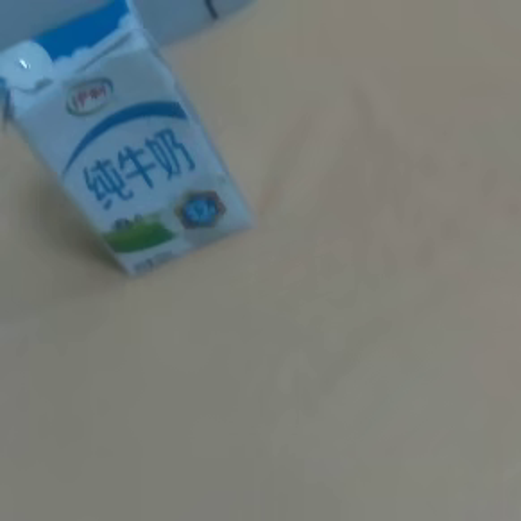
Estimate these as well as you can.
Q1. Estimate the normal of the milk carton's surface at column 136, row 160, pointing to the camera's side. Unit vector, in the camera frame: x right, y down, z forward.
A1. [0.22, 0.62, -0.75]

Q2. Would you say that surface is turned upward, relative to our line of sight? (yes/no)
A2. no

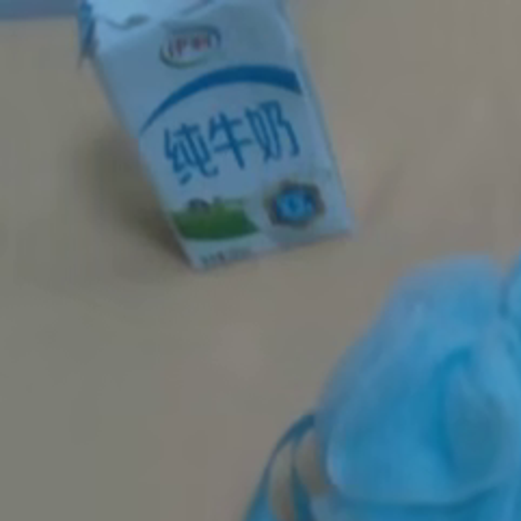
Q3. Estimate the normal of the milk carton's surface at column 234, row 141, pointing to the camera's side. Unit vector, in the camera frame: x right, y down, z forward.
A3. [0.10, 0.64, -0.76]

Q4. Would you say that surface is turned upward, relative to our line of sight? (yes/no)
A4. no

